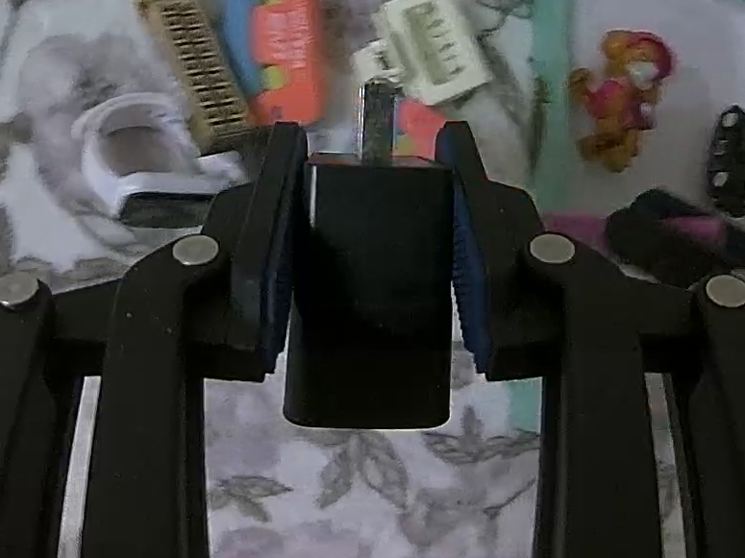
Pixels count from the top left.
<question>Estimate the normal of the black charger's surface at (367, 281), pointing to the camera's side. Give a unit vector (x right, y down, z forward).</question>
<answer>x=0.00, y=0.08, z=-1.00</answer>
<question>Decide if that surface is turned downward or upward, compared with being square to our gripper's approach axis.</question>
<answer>up</answer>
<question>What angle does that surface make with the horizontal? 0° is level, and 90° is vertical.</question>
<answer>22°</answer>
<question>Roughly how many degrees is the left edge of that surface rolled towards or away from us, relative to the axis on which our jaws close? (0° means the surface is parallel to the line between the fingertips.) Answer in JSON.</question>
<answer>{"direction": "away", "degrees": 2}</answer>
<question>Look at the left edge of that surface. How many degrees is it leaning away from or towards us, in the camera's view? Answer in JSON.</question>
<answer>{"direction": "away", "degrees": 1}</answer>
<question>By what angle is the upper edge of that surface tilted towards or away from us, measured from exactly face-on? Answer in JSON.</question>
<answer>{"direction": "towards", "degrees": 5}</answer>
